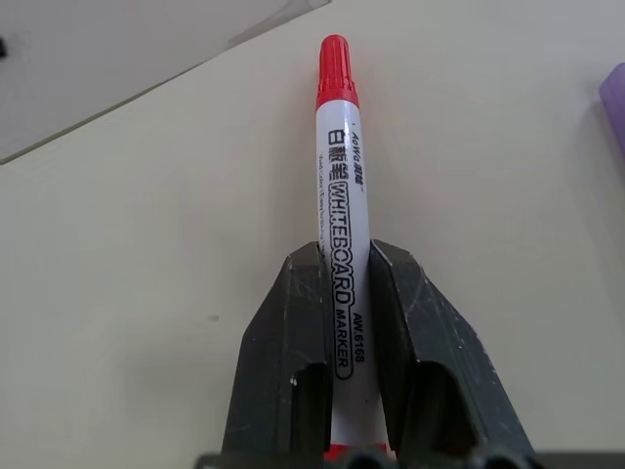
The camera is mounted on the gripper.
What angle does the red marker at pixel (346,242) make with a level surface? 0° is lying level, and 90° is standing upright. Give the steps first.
Ends: lower (360,453); upper (331,35)
Axis, upper to lower (right, down, forward): (0.02, 0.89, -0.45)
Up: (-0.12, -0.44, -0.89)
Result: 0 degrees
